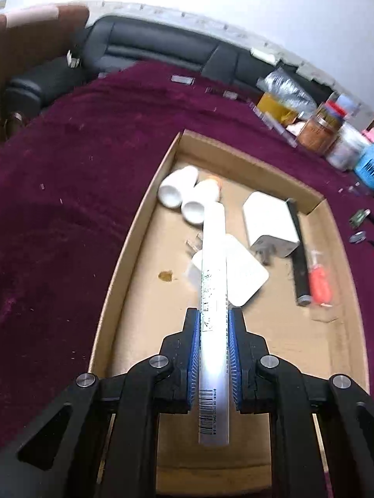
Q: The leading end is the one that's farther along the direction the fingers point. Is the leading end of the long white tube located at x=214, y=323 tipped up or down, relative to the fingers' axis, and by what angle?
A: up by 43 deg
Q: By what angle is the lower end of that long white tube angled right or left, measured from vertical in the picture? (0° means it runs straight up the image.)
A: 0 deg
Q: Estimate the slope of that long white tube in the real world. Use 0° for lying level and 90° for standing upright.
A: 3 deg
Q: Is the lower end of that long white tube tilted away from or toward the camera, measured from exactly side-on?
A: toward
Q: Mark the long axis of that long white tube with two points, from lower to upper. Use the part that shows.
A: x=214, y=445 and x=213, y=200
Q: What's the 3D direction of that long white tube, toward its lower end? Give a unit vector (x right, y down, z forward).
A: (-0.05, 0.84, -0.54)
